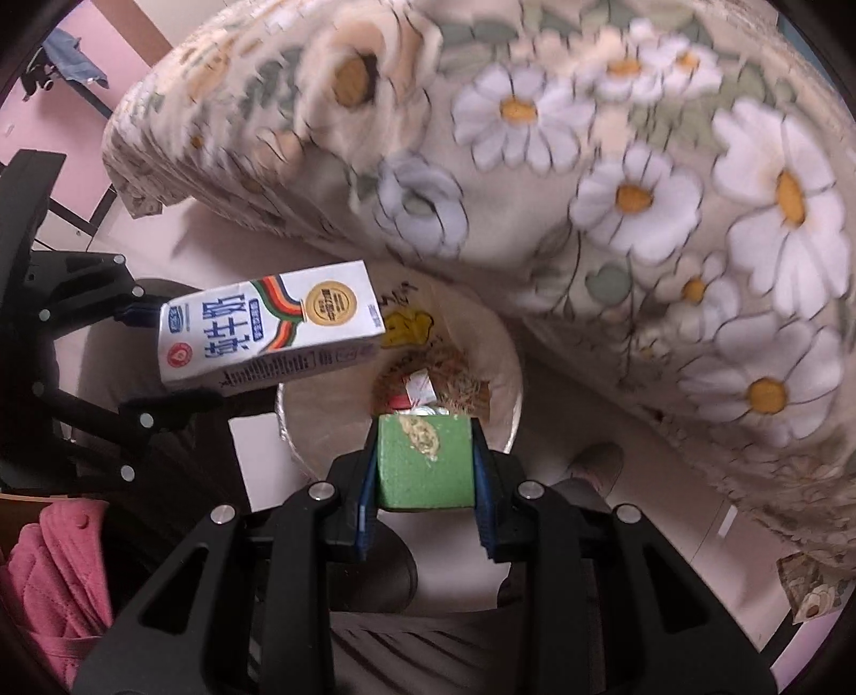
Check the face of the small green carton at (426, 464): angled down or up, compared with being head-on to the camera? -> Up
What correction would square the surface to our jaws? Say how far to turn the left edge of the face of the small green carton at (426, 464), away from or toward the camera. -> 0 degrees
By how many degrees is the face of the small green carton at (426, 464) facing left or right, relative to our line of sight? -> 1 degree right
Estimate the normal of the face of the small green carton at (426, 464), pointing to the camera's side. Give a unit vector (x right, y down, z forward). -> x=0.02, y=-0.49, z=-0.87
